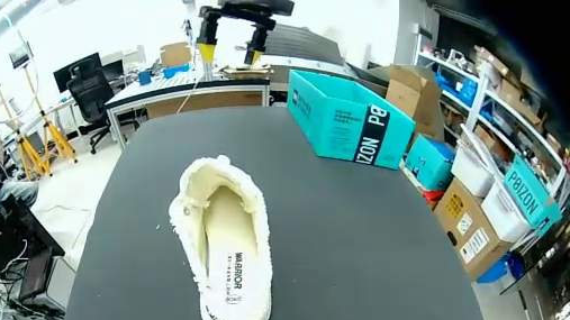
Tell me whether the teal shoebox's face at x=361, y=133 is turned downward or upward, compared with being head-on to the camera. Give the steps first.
Normal (right, down, forward): [0.15, 0.52, -0.84]
Result: down
